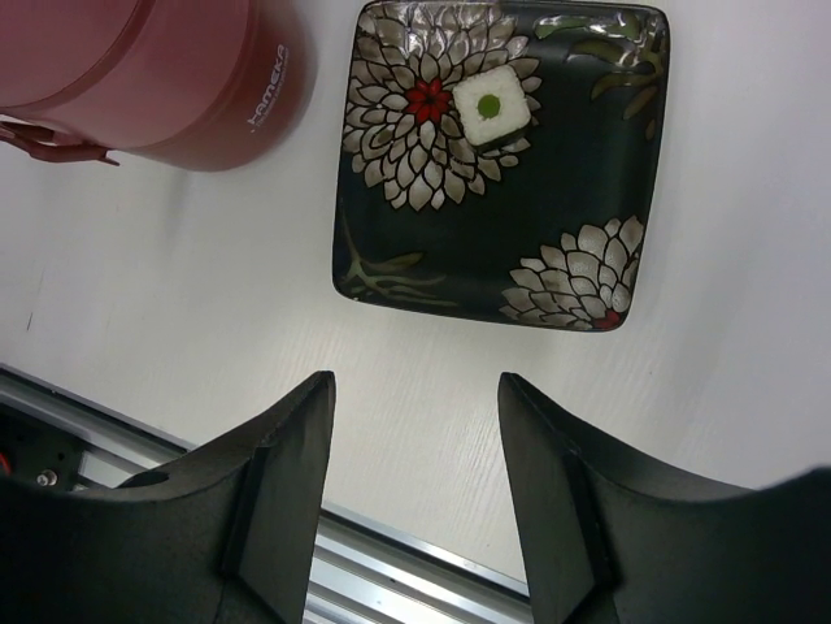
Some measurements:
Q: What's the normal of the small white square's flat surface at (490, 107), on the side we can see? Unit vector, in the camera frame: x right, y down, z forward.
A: x=-0.22, y=0.07, z=-0.97
